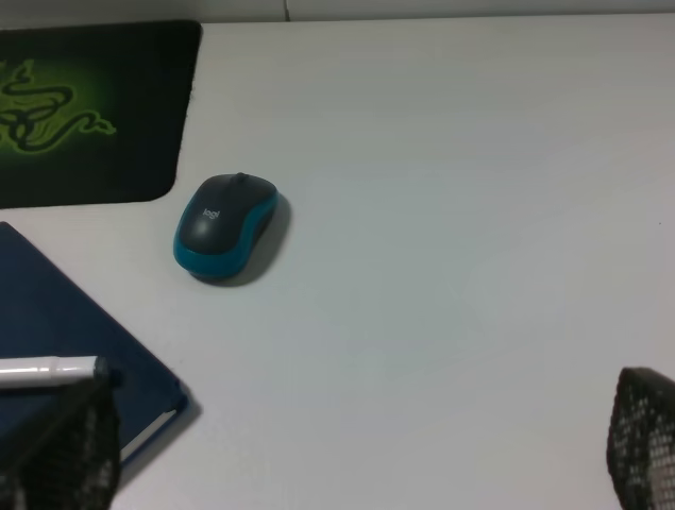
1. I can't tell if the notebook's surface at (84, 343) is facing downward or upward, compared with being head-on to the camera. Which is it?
Up
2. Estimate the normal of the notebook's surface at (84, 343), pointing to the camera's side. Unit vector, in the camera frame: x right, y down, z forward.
[-0.04, -0.64, -0.77]
